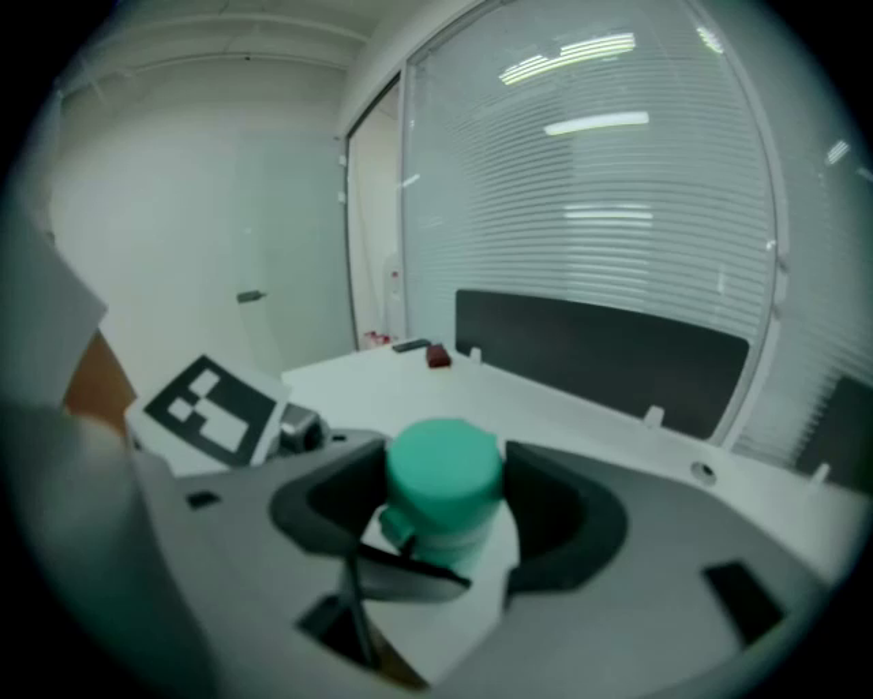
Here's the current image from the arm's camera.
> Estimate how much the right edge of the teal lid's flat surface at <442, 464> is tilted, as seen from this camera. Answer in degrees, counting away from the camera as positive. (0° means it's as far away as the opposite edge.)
1
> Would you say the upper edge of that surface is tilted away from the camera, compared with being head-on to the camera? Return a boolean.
True
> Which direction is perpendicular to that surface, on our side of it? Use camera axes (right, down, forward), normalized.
[0.00, -0.78, -0.62]
